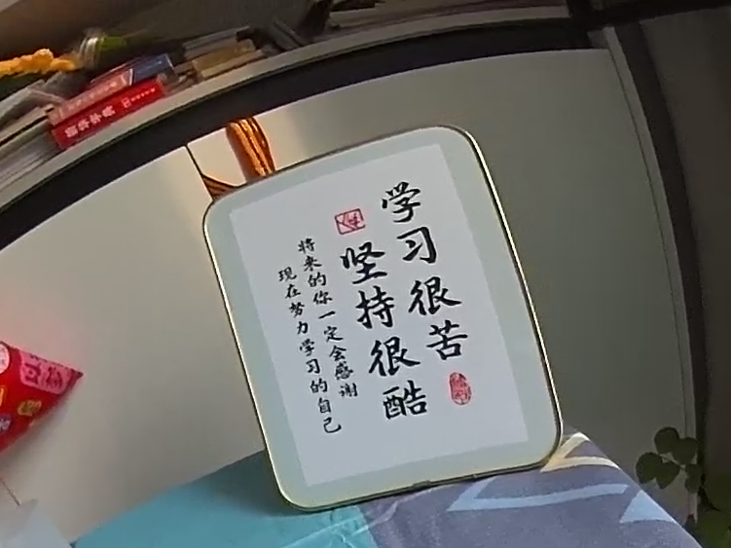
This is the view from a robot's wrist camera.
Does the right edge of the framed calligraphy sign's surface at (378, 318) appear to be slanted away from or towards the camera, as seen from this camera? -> Towards the camera
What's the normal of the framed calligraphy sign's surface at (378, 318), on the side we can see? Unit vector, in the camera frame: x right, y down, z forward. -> [-0.24, -0.20, -0.95]
